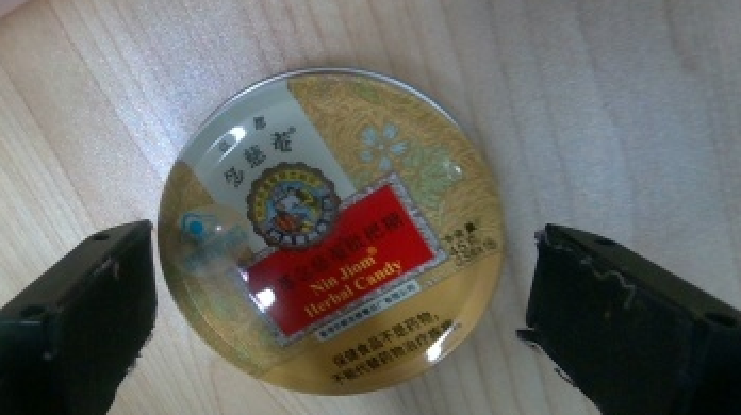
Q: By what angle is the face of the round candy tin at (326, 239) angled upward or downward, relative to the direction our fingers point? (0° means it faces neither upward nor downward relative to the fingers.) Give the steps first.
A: Normal (right, down, forward): (0.05, 0.21, -0.98)
Fingers: (-0.16, -0.27, 0.95)
Result: up by 3 degrees
